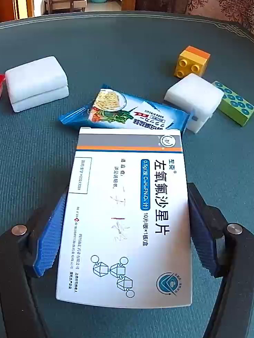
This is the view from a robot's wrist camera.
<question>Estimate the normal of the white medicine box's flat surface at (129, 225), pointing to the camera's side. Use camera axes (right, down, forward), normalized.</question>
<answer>(-0.01, -0.46, -0.89)</answer>
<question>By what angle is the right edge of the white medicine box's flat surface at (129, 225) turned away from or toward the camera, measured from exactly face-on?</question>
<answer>0 degrees</answer>
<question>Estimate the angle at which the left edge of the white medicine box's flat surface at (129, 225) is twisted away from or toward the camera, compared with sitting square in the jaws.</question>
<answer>away from the camera by 1 degree</answer>
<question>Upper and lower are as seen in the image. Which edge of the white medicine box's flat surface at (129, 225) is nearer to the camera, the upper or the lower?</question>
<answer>the lower edge</answer>
